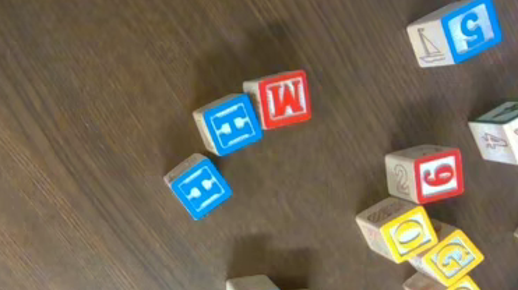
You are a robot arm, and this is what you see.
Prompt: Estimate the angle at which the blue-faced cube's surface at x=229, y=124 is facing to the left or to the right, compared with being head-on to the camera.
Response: 15 degrees right

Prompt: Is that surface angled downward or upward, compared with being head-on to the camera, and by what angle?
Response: 4 degrees down

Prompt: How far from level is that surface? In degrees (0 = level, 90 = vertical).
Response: 0 degrees

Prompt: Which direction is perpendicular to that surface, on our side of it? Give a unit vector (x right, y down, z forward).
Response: x=0.32, y=0.11, z=-0.94

